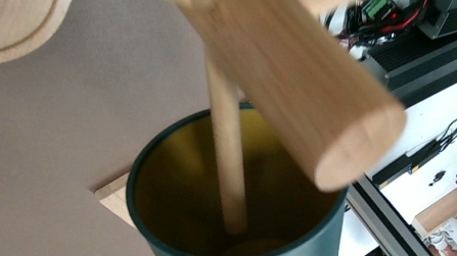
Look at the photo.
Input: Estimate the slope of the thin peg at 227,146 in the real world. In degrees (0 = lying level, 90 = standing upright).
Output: 7 degrees
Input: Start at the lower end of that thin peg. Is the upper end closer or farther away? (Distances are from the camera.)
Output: Closer
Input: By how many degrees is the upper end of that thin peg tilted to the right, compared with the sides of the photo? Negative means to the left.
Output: -6
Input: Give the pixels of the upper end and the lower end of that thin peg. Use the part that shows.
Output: 216,50 and 237,235
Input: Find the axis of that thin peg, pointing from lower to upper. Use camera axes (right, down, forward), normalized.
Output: x=-0.06, y=-0.73, z=-0.68
